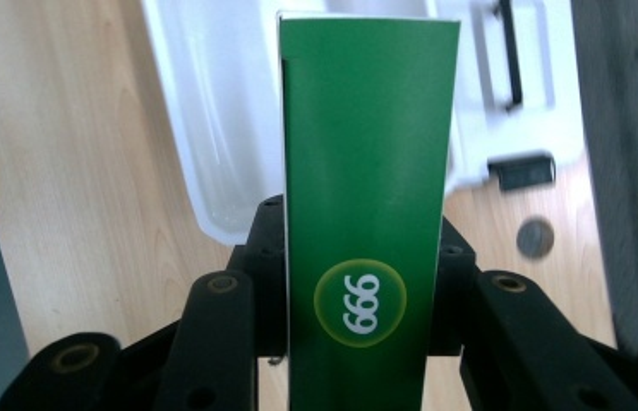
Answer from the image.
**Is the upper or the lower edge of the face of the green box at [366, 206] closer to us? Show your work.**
Normal (right, down, forward): [0.01, 0.28, -0.96]
Result: The upper edge.

